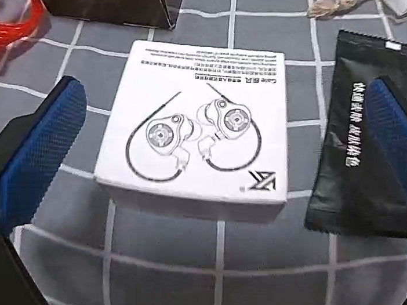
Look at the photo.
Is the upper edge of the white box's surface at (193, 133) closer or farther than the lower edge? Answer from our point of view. farther
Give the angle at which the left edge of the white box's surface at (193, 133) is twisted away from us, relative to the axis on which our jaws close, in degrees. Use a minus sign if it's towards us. -2
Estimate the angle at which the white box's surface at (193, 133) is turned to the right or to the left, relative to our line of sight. left by 2°
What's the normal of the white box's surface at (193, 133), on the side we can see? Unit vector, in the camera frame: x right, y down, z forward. (-0.01, -0.38, -0.93)
